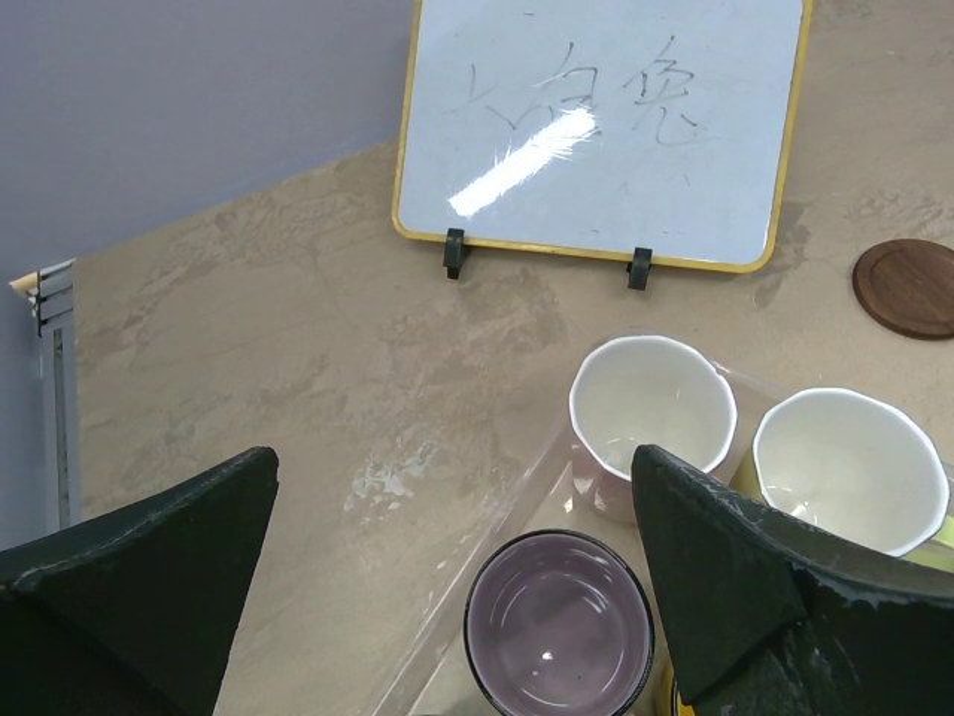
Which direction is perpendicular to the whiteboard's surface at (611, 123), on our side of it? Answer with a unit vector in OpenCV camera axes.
x=-0.22, y=0.05, z=-0.97

